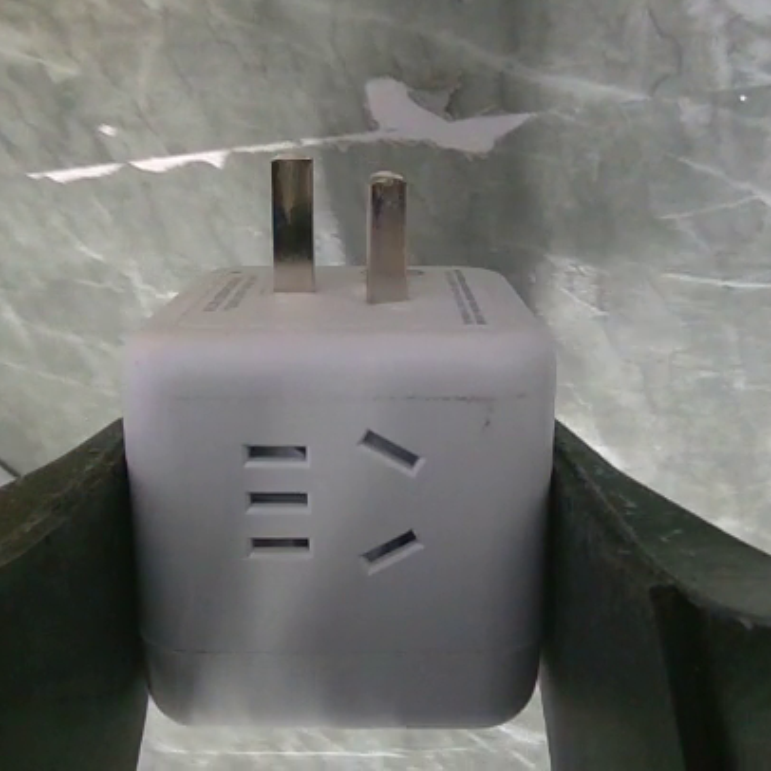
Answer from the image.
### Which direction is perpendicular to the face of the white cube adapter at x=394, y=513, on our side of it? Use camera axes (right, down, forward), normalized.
x=0.00, y=0.31, z=-0.95

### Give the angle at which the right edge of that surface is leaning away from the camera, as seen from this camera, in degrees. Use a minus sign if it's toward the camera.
1

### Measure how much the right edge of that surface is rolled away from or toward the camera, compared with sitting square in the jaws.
Away by 1 degree

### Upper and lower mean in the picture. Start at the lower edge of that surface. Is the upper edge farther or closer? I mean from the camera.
Closer

